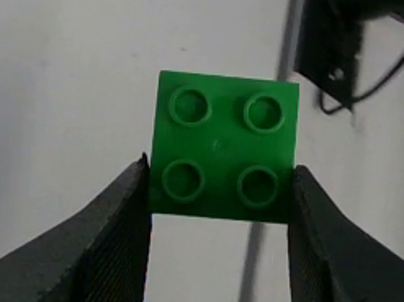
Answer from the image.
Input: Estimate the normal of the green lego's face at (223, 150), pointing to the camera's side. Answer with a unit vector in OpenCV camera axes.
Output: x=-0.05, y=0.05, z=-1.00
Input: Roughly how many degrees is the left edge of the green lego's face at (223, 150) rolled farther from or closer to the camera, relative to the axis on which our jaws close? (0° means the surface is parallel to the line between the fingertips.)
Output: 2 degrees closer.
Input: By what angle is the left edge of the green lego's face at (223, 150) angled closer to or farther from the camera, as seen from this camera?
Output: 1 degree farther.
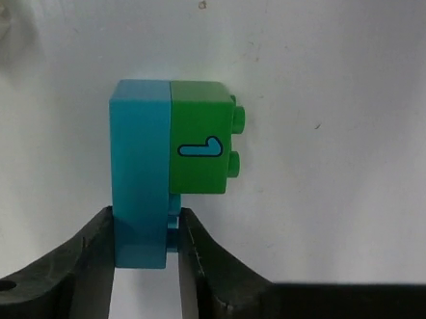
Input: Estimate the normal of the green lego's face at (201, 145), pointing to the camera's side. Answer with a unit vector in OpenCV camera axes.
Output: x=0.19, y=0.38, z=-0.91
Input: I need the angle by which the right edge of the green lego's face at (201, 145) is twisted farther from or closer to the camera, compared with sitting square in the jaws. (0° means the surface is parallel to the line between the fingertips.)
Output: 4 degrees farther.
